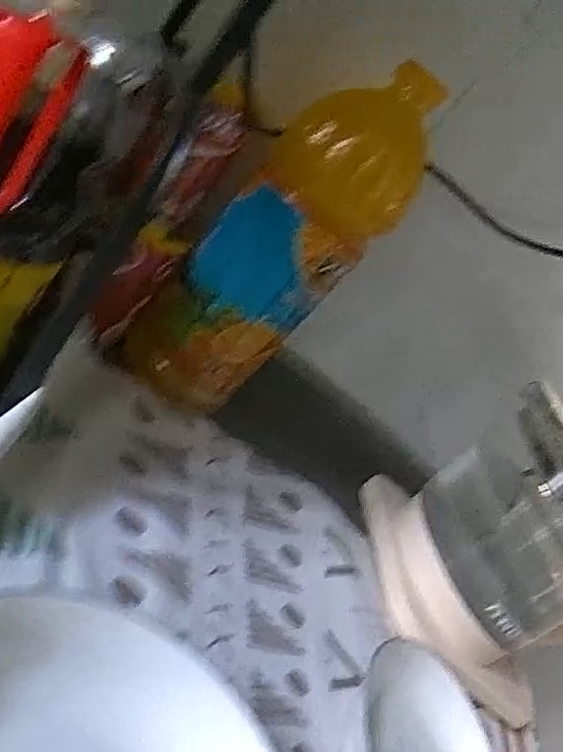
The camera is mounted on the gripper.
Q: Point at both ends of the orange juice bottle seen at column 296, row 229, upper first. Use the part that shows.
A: column 428, row 72 and column 157, row 391
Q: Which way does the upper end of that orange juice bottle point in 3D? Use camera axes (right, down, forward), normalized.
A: x=0.68, y=-0.68, z=-0.27
